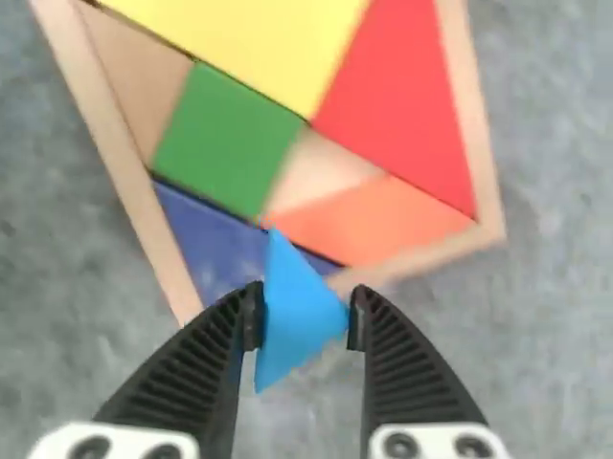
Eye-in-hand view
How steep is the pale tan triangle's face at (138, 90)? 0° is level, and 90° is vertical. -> 4 degrees
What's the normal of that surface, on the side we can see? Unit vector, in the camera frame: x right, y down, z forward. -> (0.22, 0.28, -0.93)
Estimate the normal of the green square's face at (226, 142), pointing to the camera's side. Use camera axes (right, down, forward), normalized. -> (0.15, 0.27, -0.95)
